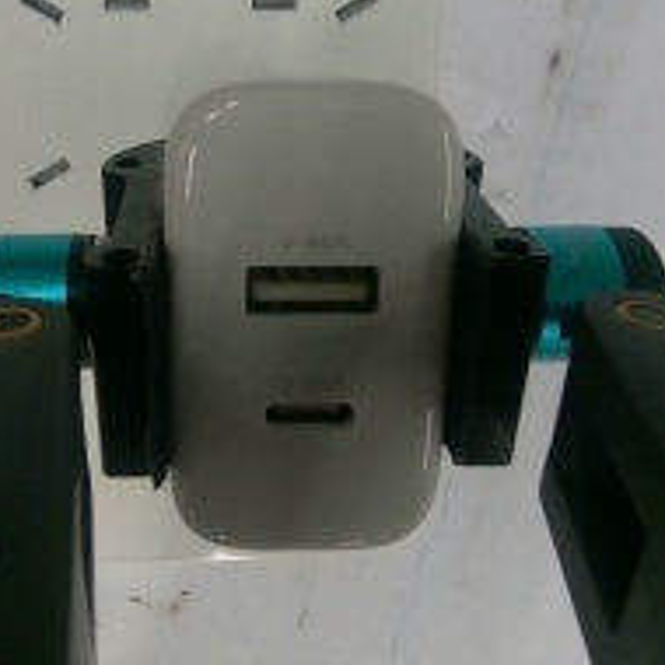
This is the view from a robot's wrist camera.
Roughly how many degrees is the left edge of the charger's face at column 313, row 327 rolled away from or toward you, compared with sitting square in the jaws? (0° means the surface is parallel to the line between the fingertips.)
away by 1 degree
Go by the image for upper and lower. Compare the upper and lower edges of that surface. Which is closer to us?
upper
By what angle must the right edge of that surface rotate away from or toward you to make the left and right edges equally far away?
turn it toward me by 6 degrees
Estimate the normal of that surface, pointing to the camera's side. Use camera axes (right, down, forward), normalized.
[0.12, 0.32, -0.94]
